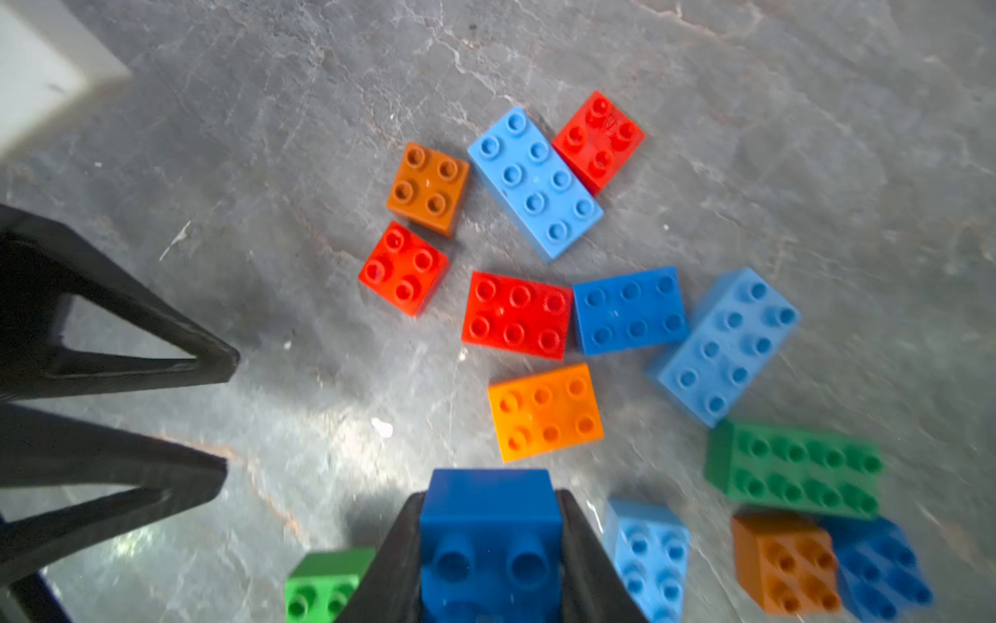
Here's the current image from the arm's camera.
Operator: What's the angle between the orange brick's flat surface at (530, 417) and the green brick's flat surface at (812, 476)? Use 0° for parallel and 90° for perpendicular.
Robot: 3°
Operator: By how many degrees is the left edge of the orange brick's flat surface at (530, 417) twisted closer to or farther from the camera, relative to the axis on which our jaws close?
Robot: Farther by 2°
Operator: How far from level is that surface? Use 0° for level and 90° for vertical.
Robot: 0°
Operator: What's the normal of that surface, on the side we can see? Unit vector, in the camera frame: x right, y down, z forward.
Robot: (-0.01, -0.03, -1.00)
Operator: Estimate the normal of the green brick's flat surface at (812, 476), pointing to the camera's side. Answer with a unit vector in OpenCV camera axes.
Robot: (-0.04, -0.08, -1.00)
